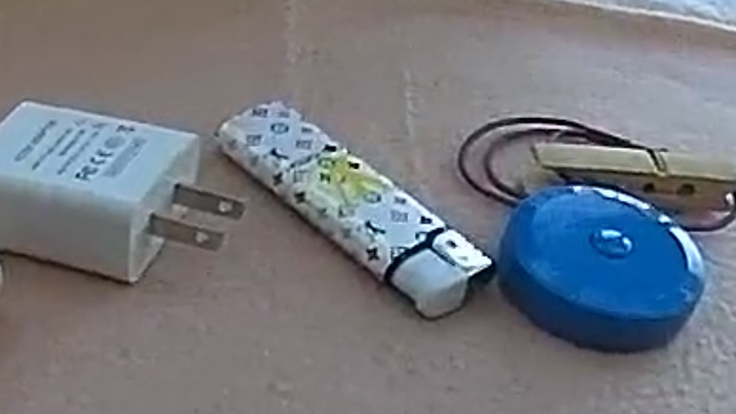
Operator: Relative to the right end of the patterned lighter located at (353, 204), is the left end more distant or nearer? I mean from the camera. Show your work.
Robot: Ends: left (231, 112); right (474, 300)
Axis, right to left (right, down, forward): x=-0.66, y=-0.54, z=0.52
Result: more distant
